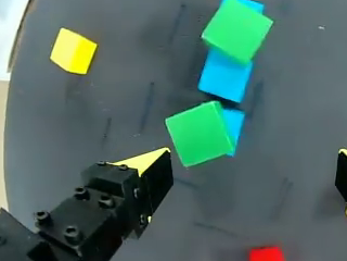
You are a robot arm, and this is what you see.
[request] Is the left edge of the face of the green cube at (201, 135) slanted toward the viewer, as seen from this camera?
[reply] No.
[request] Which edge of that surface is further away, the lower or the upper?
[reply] The lower edge.
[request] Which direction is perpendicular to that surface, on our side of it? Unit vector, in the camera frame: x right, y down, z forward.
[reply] (-0.29, 0.14, -0.95)
